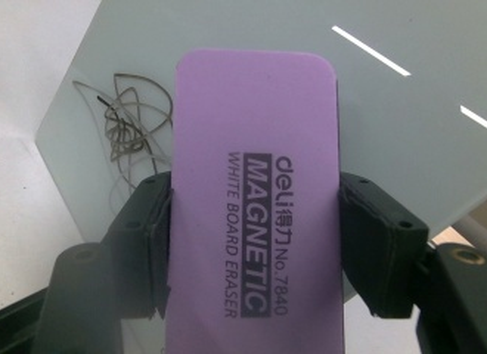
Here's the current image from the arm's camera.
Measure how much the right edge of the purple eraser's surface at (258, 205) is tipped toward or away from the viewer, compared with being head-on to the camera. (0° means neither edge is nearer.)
7 degrees away from the viewer
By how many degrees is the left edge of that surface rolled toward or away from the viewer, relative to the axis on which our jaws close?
0 degrees
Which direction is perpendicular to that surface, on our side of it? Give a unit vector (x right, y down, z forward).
(0.07, -0.12, -0.99)
